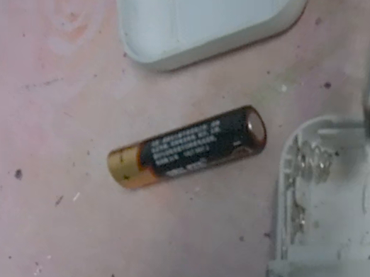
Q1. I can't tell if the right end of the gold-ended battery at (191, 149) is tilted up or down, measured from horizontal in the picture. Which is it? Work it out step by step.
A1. Ends: right (265, 126); left (110, 174)
Result: Up

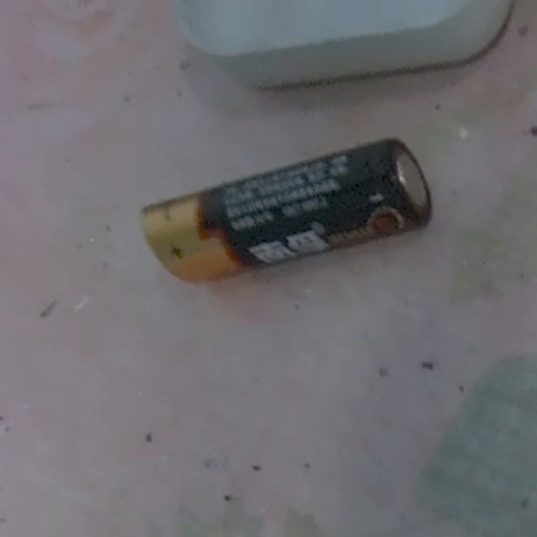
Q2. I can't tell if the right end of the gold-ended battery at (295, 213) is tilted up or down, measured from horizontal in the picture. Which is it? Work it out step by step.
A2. Ends: right (423, 176); left (154, 254)
Result: Up

